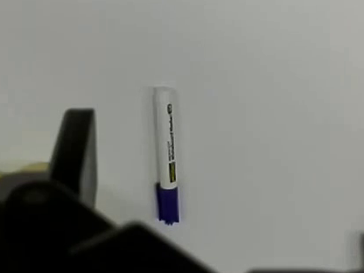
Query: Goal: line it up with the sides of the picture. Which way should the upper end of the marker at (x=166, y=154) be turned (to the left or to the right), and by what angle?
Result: Turn it 1 degree to the right.
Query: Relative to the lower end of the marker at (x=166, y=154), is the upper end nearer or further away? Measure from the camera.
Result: Nearer.
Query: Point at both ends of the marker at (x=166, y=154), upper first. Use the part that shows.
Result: (x=165, y=87) and (x=168, y=224)
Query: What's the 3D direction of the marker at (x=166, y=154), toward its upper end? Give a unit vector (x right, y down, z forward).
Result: (-0.02, -0.96, -0.27)
